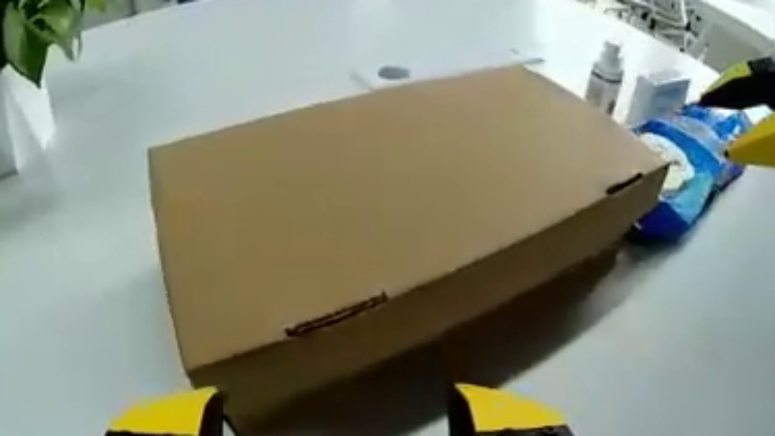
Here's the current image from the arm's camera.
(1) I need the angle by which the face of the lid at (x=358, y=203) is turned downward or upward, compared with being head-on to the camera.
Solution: up by 48 deg
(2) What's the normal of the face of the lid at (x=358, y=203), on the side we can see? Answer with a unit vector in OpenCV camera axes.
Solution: (0.03, -0.72, -0.69)
